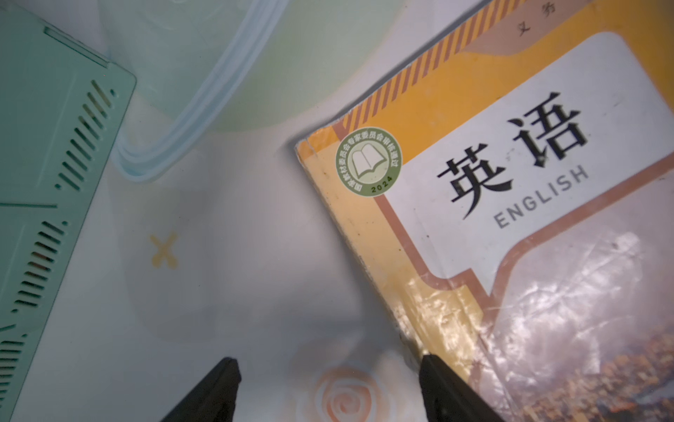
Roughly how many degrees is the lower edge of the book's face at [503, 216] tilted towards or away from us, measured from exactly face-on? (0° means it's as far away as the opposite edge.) away by 1°
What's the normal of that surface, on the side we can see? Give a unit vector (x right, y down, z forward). (-0.18, 0.00, -0.98)
